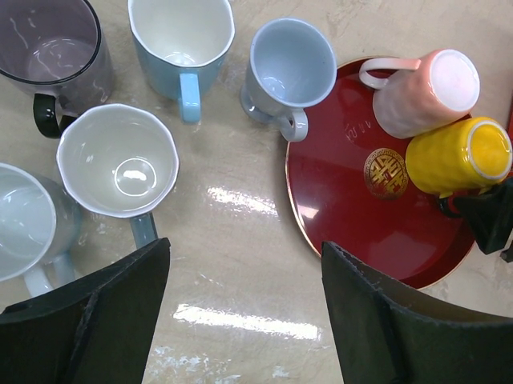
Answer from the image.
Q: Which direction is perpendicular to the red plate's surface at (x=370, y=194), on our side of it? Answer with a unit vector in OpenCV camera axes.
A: (0.25, -0.09, -0.96)
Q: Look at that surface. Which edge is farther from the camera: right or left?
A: the right edge
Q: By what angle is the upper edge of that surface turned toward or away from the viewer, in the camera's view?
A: 5 deg away from the viewer
